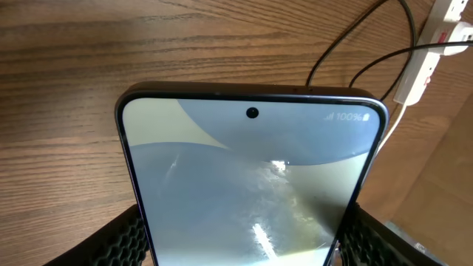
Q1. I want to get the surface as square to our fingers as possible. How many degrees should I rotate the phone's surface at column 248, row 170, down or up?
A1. turn it 5 degrees up

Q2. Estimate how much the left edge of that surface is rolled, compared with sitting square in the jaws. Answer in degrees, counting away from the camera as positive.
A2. -1

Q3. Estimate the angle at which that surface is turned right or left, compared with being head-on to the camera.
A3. 3 degrees right

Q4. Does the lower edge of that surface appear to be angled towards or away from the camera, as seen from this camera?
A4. away from the camera

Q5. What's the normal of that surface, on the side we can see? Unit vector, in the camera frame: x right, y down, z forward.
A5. (0.00, 0.52, -0.86)

